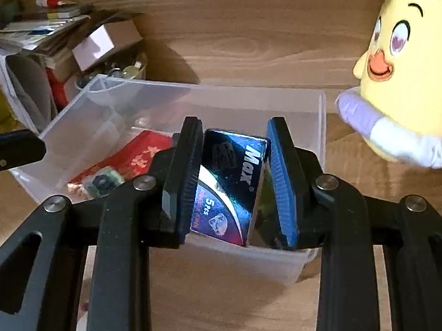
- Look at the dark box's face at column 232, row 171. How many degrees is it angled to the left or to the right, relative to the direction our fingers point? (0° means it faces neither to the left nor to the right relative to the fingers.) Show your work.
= Normal (right, down, forward): [-0.30, 0.00, -0.95]
Fingers: [0.03, -0.59, 0.81]
Result: To the left by 19 degrees
